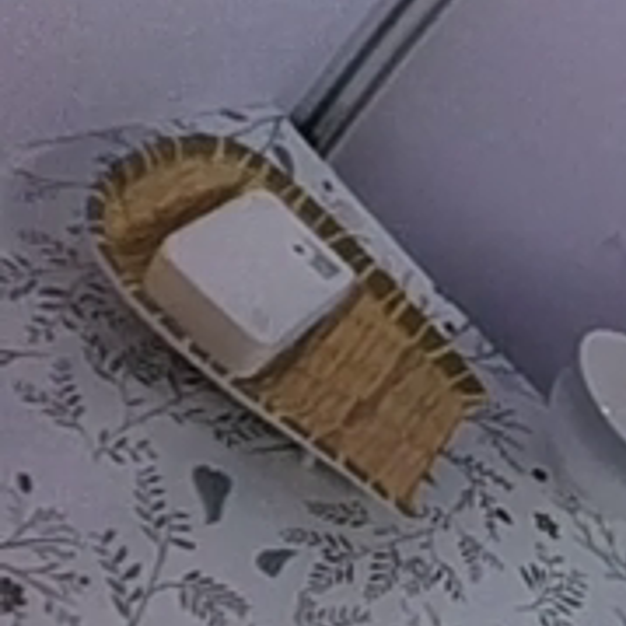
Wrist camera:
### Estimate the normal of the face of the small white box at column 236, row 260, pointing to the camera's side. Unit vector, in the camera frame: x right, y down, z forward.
(0.52, -0.67, -0.53)

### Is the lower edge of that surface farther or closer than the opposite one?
closer

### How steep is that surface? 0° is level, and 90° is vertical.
1 deg

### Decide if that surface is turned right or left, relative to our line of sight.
right

